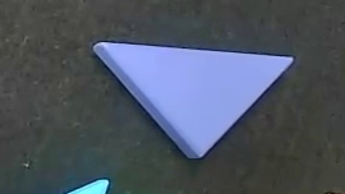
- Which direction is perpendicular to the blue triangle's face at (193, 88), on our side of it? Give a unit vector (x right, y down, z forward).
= (0.44, -0.13, -0.89)
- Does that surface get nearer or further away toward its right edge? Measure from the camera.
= Further away
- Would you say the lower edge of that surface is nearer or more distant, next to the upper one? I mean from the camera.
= Nearer
